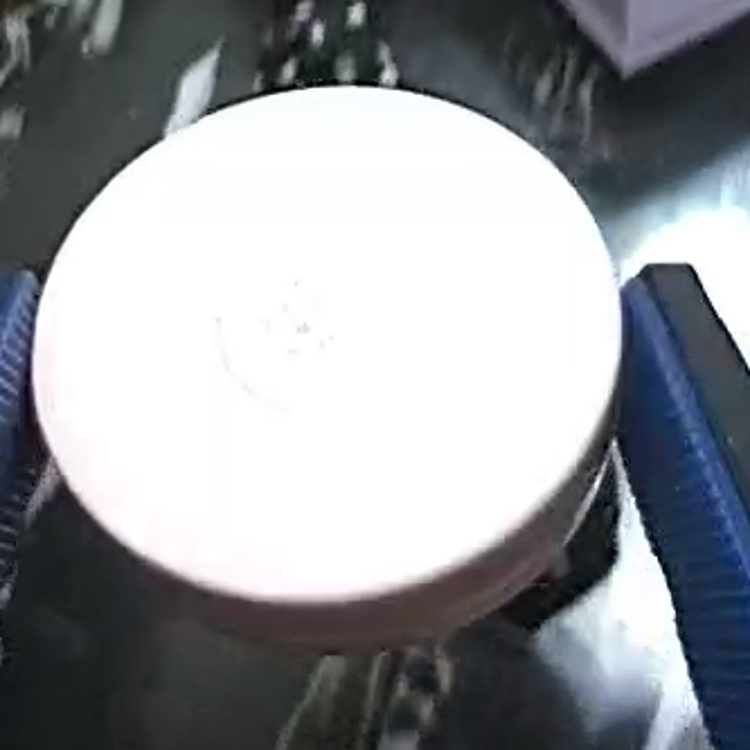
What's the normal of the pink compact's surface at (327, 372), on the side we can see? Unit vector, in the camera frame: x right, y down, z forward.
x=-0.07, y=-0.41, z=-0.91
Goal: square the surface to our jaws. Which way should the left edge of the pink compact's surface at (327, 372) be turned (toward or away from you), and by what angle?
Turn it toward me by 6°
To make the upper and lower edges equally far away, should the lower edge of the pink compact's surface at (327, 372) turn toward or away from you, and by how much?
Turn it away from me by 24°
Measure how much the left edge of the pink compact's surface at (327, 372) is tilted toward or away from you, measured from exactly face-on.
Away by 6°
